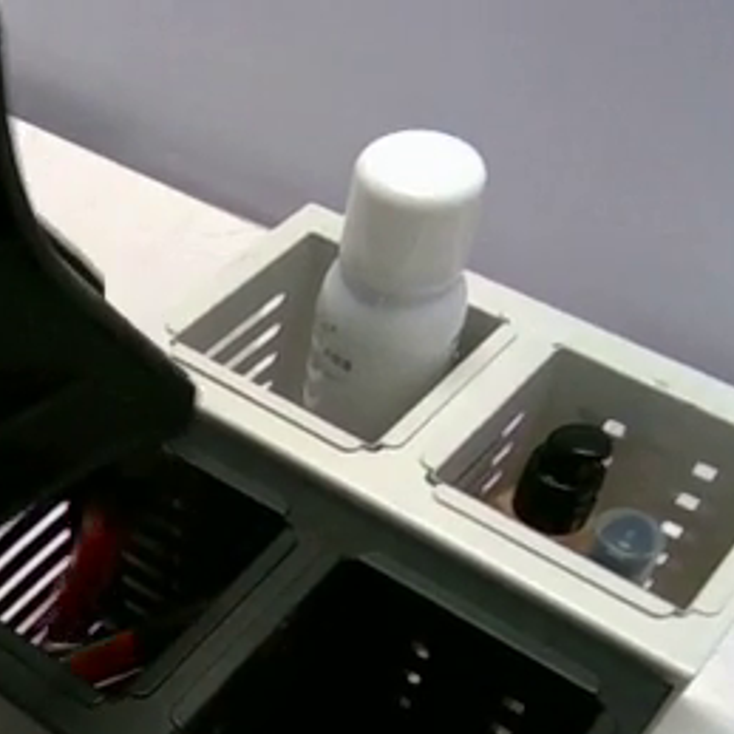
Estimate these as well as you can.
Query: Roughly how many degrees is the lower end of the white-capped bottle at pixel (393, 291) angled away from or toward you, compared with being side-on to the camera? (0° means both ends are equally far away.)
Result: Away by 26°.
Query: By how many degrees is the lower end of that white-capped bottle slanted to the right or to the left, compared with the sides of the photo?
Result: Left by 14°.
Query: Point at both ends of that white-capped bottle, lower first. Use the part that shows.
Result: (357, 438) and (433, 131)
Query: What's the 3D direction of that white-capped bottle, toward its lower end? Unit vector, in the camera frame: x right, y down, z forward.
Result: x=-0.18, y=0.85, z=0.49
